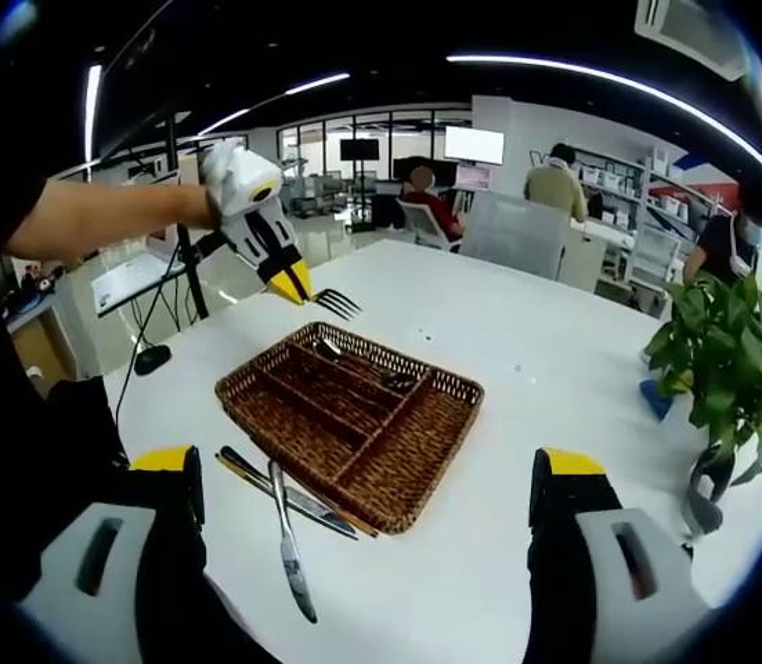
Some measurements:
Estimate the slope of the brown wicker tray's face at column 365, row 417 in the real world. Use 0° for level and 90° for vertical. 1 deg
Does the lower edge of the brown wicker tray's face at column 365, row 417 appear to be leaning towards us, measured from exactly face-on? Yes
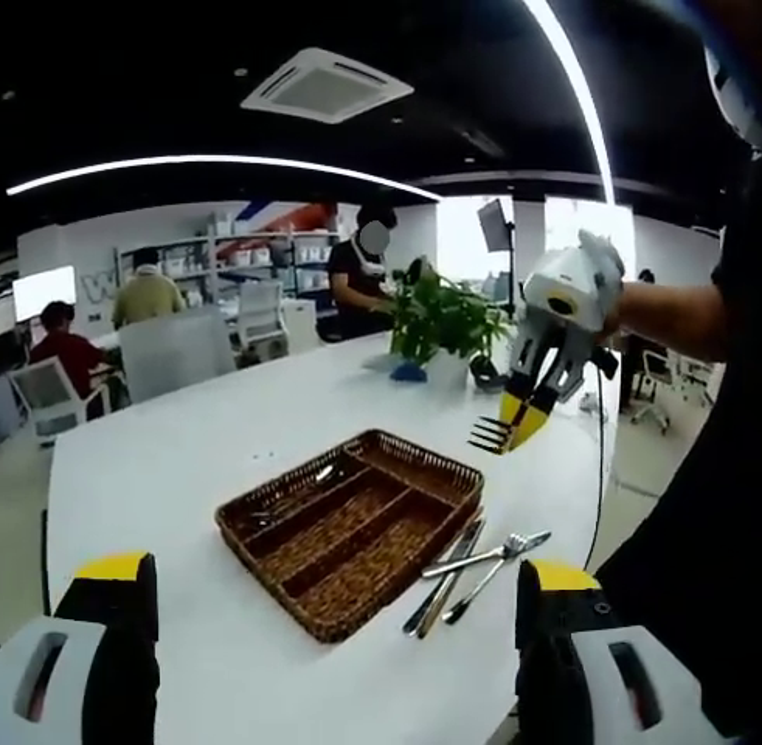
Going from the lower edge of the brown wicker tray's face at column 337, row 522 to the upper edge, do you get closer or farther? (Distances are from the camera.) Farther
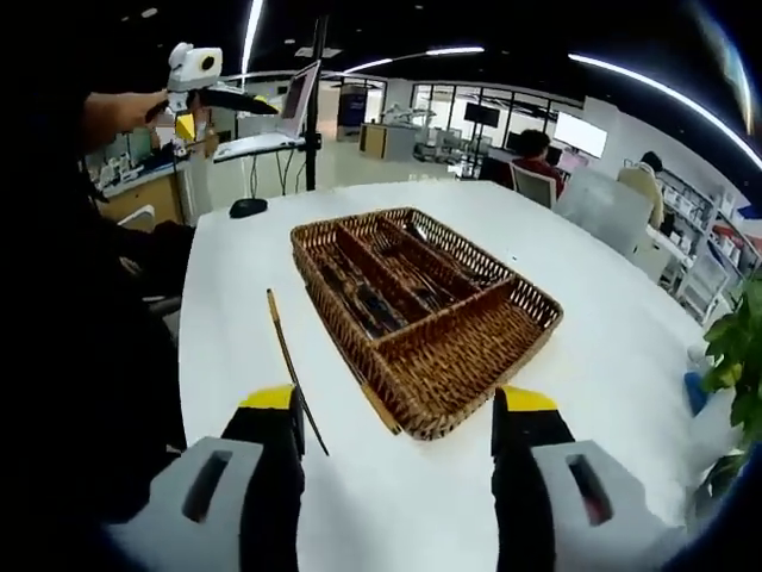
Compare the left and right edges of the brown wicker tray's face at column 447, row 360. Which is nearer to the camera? Left
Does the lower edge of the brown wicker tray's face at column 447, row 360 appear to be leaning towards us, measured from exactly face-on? Yes
